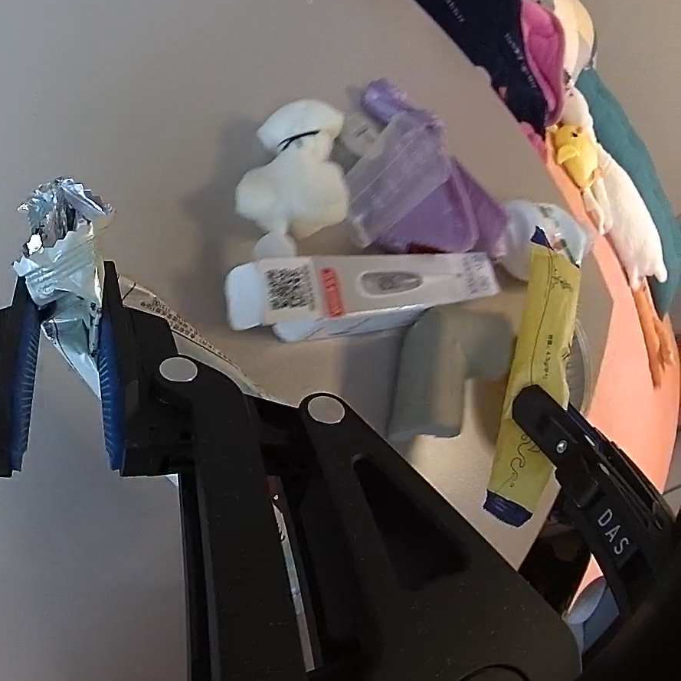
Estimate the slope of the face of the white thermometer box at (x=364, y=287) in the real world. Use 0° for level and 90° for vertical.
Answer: 4°
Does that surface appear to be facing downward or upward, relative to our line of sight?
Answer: Up
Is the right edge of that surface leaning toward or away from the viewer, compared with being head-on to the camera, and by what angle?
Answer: 42° away
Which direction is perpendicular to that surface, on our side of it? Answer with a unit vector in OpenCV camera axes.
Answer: x=0.61, y=-0.19, z=-0.77
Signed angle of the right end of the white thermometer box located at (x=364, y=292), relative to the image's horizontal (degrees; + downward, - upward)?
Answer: -6
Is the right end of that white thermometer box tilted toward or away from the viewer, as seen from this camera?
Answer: Away
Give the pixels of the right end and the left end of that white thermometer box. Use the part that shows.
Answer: (x=498, y=272) and (x=225, y=303)
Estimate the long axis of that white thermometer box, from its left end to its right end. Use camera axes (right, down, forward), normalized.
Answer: x=0.79, y=-0.08, z=0.61
